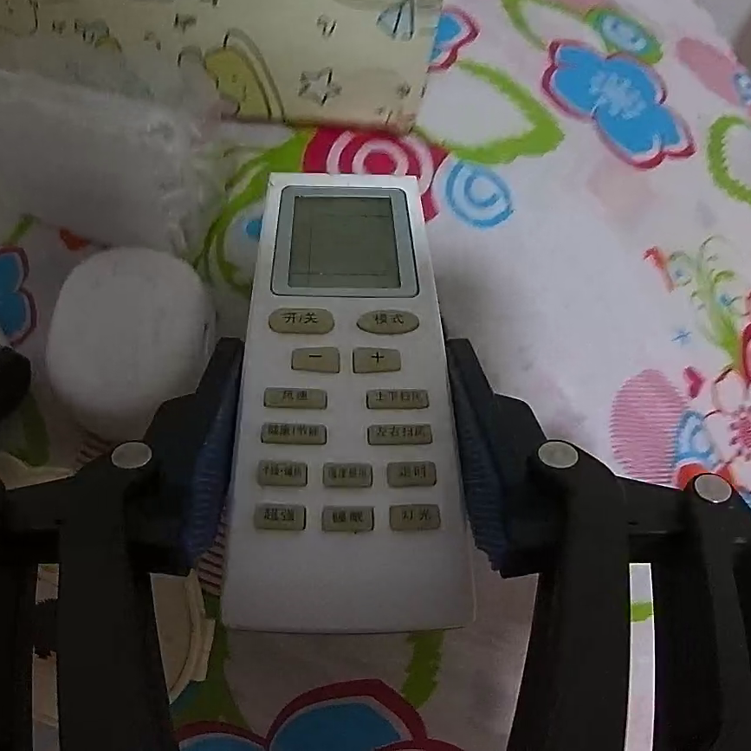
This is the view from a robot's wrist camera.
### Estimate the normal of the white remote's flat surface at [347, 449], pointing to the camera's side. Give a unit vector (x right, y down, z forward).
[0.03, -0.49, -0.87]

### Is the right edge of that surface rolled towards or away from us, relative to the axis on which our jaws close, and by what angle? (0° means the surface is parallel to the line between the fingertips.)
1 deg towards us.

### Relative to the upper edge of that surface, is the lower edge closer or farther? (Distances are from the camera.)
Closer.

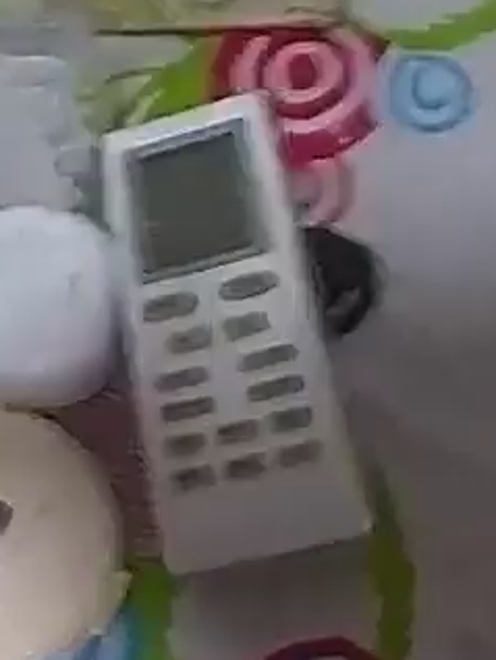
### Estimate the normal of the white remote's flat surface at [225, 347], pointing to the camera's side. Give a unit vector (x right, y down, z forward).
[-0.30, -0.34, -0.89]

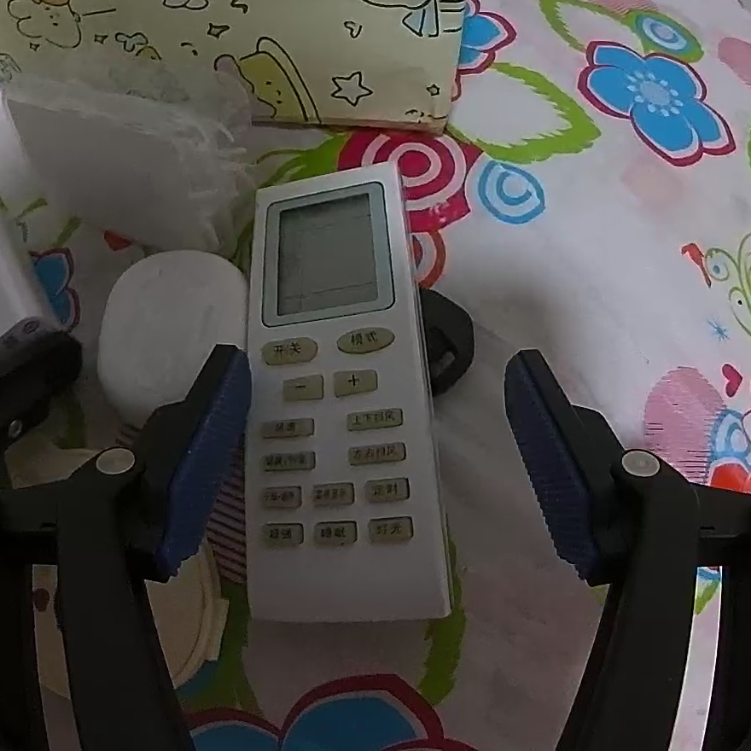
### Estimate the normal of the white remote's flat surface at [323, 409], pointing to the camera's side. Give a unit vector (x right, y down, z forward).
[-0.36, -0.31, -0.88]

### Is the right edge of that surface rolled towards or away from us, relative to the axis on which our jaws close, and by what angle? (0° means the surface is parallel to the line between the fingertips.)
21 deg towards us.

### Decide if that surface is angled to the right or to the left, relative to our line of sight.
To the left.

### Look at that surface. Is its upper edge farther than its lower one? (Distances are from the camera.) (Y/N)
Y

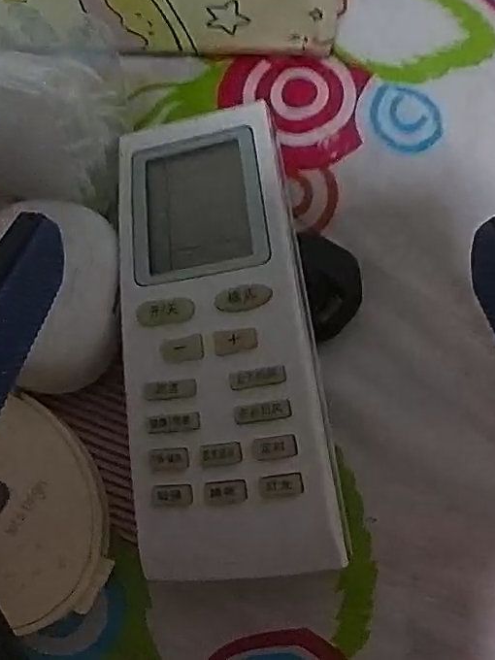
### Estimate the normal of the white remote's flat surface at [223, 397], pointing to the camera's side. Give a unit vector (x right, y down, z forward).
[-0.25, -0.24, -0.94]

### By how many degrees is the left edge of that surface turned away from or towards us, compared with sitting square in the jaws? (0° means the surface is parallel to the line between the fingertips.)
13 deg away from us.

